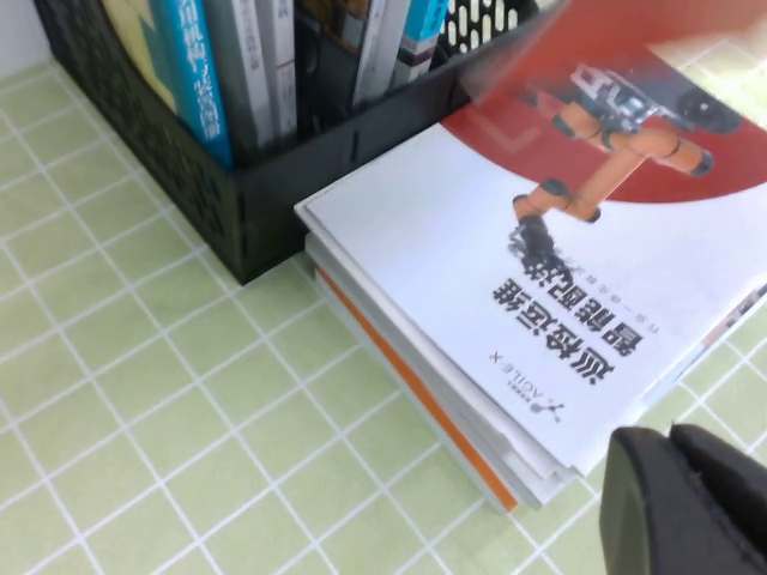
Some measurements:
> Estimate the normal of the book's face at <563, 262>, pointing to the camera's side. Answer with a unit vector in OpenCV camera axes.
[0.05, -0.54, -0.84]
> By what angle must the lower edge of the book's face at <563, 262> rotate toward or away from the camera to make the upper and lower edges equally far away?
turn it away from the camera by 36°
